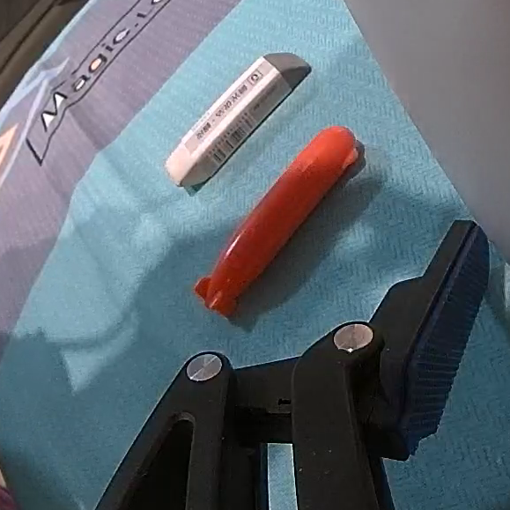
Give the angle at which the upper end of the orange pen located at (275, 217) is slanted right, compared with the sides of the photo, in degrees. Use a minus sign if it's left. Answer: 39
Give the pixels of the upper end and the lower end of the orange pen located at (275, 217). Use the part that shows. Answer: (349, 130) and (207, 307)
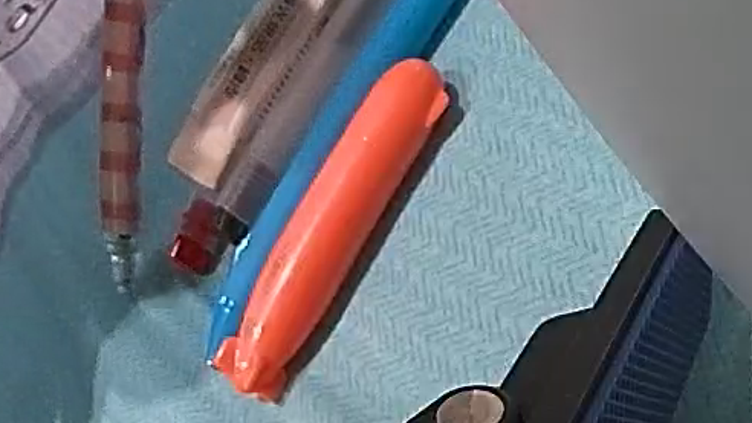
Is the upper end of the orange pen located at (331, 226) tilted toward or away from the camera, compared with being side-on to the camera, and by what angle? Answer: away from the camera by 3 degrees
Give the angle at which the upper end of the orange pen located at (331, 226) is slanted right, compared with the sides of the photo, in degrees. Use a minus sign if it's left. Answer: 30
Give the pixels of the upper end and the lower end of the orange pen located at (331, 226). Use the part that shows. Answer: (431, 64) and (242, 393)
